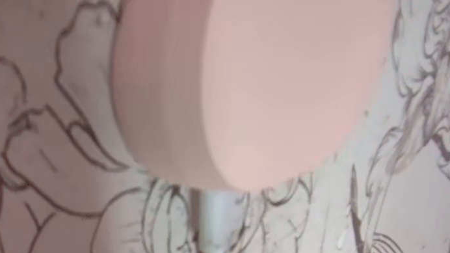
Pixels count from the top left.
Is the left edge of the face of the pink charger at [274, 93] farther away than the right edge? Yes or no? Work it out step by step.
Normal (right, down, forward): (0.79, 0.04, -0.61)
Result: no
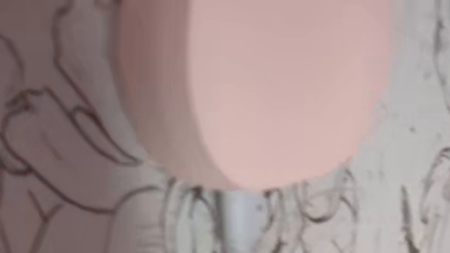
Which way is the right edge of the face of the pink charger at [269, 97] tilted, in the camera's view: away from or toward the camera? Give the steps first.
Normal (right, down, forward): (0.69, 0.02, -0.72)
Result: away
